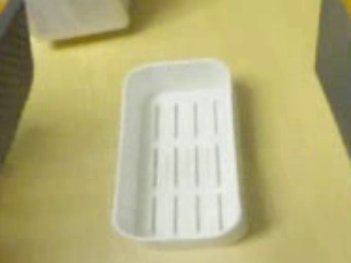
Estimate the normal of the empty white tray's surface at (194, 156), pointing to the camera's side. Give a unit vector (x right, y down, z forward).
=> x=-0.25, y=-0.38, z=-0.89
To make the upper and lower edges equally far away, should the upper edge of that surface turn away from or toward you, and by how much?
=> Turn it 20 degrees toward me
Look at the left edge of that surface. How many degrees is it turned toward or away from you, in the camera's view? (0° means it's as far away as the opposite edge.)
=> 14 degrees away from me
